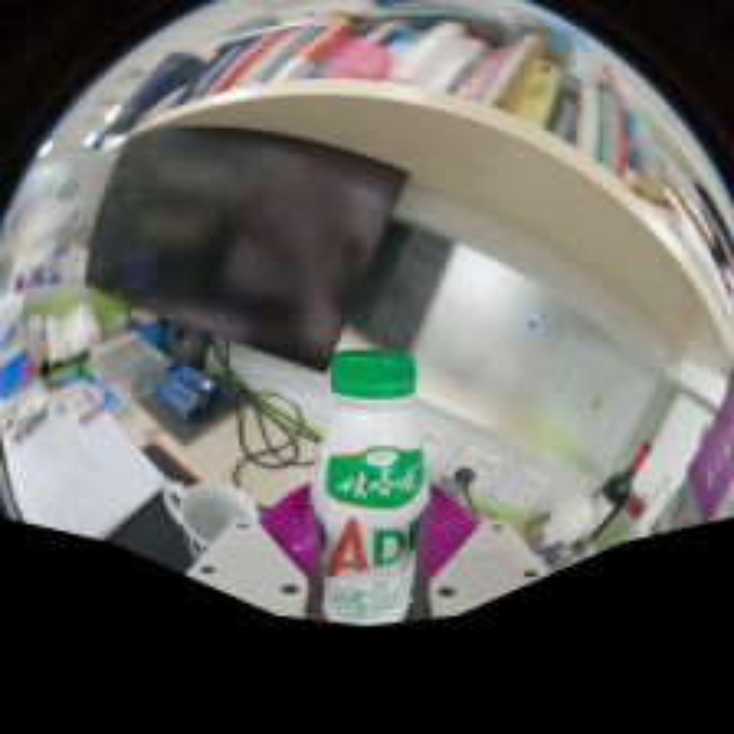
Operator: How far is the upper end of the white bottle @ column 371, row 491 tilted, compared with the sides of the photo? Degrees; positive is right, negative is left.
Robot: 3
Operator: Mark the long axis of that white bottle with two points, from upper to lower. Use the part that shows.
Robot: column 378, row 351 and column 362, row 624
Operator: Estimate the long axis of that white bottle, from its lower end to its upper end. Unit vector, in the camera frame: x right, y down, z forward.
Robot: [0.05, -1.00, 0.05]
